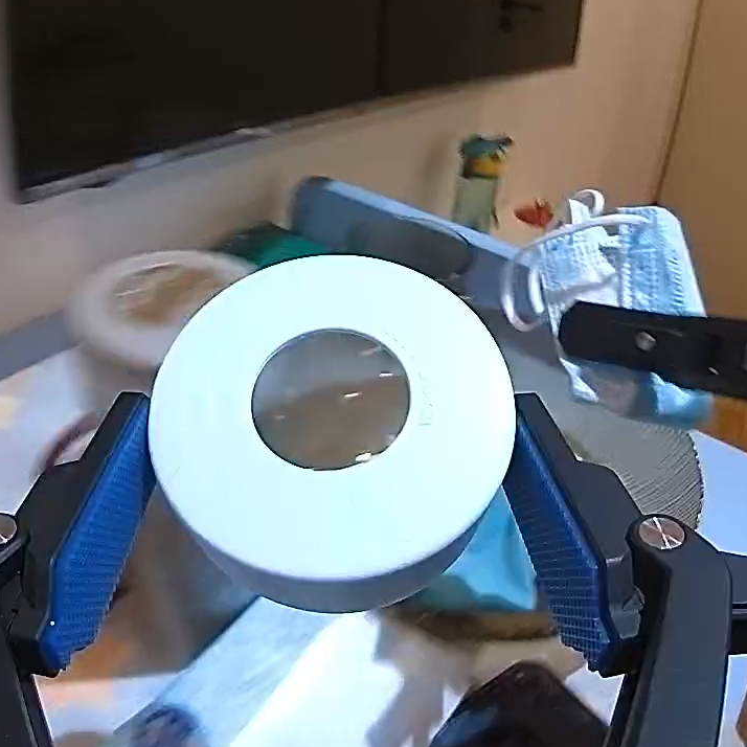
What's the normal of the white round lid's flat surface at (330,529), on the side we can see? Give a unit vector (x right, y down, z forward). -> (0.03, -0.48, -0.88)
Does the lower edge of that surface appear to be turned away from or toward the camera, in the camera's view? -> toward
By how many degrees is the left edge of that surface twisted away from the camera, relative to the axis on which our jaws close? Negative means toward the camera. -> 3
